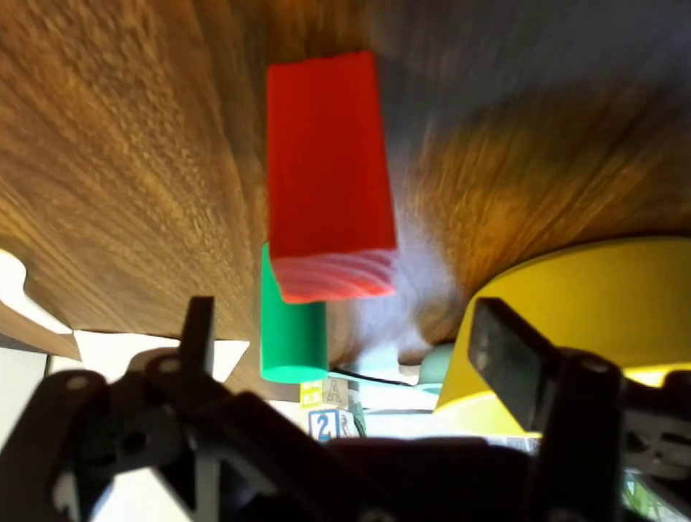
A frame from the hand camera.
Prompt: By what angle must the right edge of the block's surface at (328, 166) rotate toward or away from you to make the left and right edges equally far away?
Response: turn it away from me by 3 deg

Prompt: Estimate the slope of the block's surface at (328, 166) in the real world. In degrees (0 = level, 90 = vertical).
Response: 89 deg

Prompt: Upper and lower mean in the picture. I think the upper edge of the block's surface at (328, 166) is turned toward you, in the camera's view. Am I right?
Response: no

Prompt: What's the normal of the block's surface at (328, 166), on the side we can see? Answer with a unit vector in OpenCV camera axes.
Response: [0.00, -0.41, -0.91]

